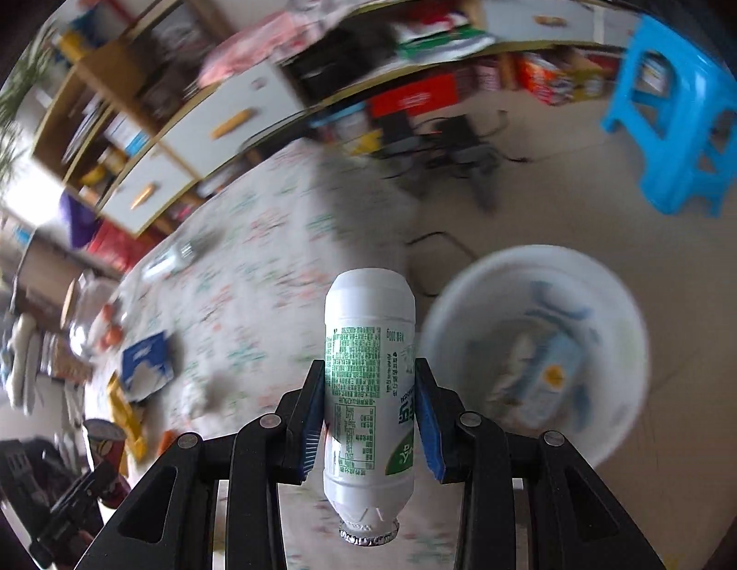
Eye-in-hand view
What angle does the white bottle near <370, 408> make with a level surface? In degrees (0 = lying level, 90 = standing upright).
5°
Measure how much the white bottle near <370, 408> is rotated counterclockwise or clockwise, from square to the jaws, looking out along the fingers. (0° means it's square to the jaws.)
1° counterclockwise
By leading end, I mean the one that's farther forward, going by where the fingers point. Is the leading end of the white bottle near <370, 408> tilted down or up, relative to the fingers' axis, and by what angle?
59° up
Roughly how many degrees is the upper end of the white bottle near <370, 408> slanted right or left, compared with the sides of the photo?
1° left
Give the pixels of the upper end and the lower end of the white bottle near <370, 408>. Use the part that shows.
<368, 268> and <371, 545>
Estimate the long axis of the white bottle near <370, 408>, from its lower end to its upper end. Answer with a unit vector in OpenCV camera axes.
(-0.01, -0.95, 0.32)
